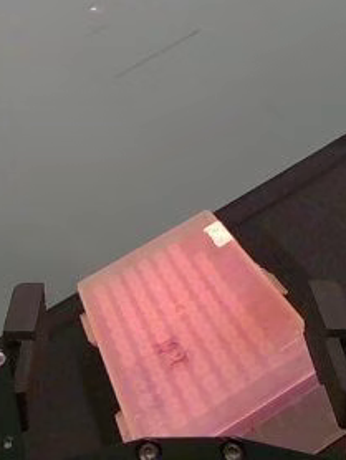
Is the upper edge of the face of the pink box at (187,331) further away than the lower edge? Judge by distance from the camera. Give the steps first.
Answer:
Normal (right, down, forward): (-0.32, -0.74, -0.60)
Result: Yes.
